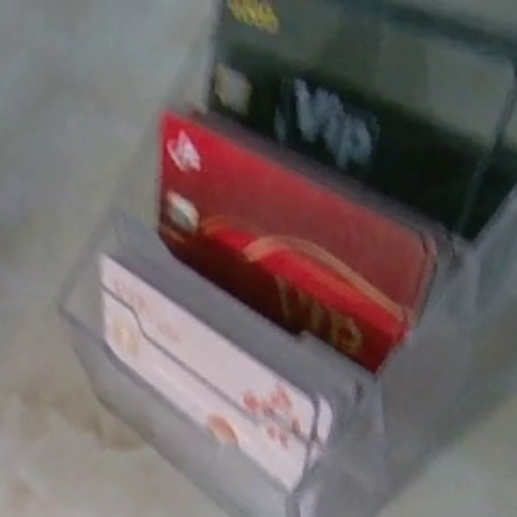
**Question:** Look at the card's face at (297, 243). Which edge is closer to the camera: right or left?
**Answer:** Right

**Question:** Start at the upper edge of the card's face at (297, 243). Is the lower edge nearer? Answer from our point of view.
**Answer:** No

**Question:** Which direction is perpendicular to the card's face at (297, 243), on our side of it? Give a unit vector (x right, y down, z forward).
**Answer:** x=-0.70, y=0.29, z=-0.65

